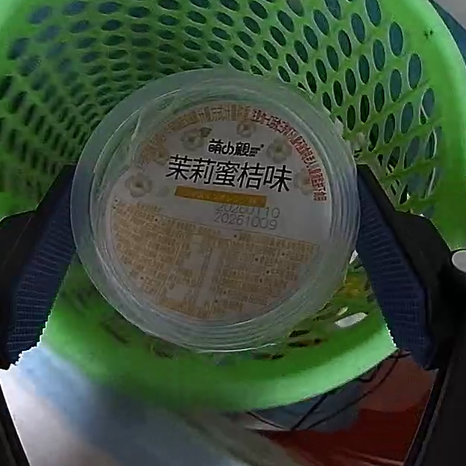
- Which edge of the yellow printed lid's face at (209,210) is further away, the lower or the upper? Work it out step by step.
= Normal (right, down, forward): [-0.10, -0.09, -0.99]
Result: The upper edge.
